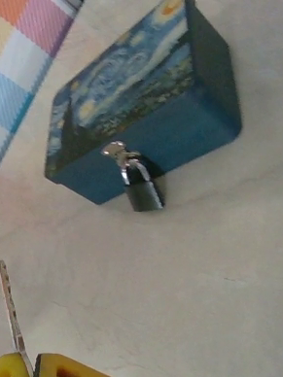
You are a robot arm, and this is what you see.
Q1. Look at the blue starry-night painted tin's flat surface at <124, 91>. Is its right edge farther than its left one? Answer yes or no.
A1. no

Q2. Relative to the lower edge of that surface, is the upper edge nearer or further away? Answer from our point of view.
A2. further away

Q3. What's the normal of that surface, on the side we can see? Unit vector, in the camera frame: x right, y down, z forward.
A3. x=-0.62, y=-0.43, z=-0.66

